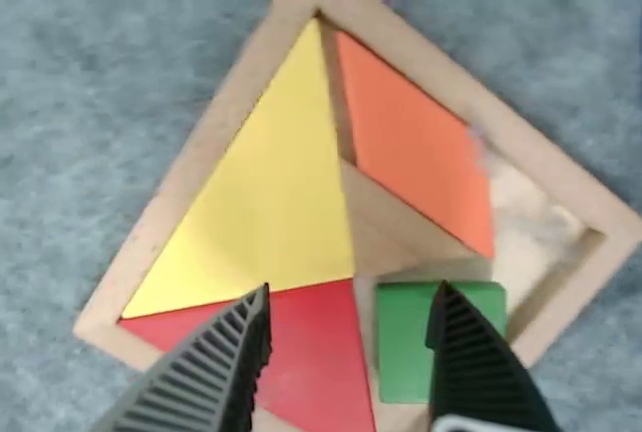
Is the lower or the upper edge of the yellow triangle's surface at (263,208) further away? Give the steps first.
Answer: Normal (right, down, forward): x=0.03, y=0.22, z=-0.97
Result: Lower
